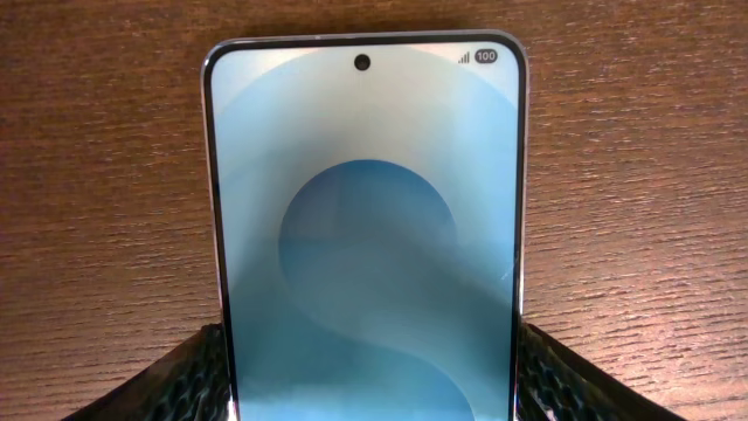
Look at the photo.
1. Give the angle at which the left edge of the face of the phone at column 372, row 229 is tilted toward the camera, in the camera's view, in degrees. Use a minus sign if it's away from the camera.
0
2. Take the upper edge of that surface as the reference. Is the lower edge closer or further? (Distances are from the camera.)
further
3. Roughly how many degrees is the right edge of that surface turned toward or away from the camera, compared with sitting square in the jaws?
0°
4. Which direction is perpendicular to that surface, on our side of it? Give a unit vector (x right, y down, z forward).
x=0.00, y=0.16, z=-0.99
